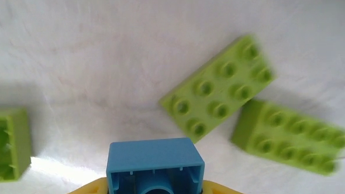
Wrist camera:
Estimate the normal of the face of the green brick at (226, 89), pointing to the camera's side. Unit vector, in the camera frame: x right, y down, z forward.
(0.22, 0.12, -0.97)
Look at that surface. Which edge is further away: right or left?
right
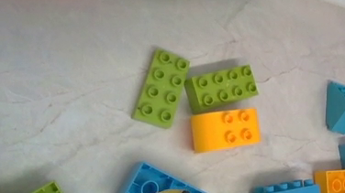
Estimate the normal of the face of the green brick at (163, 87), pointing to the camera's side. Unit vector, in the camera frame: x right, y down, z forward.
(0.34, -0.17, -0.93)
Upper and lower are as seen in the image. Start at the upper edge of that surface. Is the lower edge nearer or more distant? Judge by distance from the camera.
nearer
